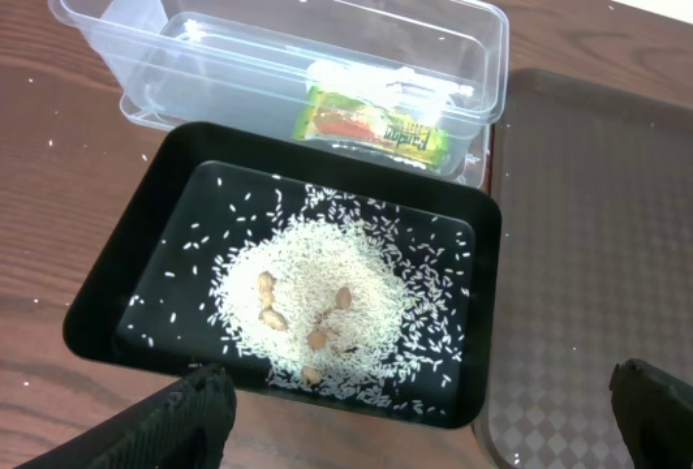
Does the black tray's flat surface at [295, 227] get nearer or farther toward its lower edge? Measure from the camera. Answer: nearer
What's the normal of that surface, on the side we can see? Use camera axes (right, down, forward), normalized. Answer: x=0.03, y=-0.42, z=-0.91
